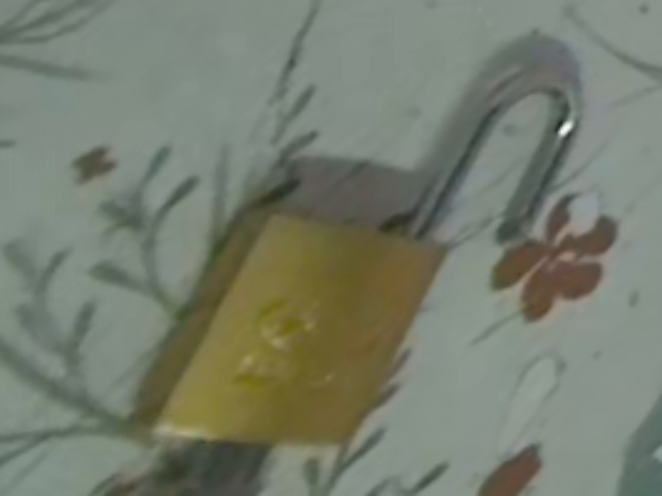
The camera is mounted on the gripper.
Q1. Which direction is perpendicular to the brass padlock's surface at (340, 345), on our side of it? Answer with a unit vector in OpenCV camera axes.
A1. x=0.40, y=0.18, z=-0.90

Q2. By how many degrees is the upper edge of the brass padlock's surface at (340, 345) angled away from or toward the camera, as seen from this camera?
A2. Toward by 13°.

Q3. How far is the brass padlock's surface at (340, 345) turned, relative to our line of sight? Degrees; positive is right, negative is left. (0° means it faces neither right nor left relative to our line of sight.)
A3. 25

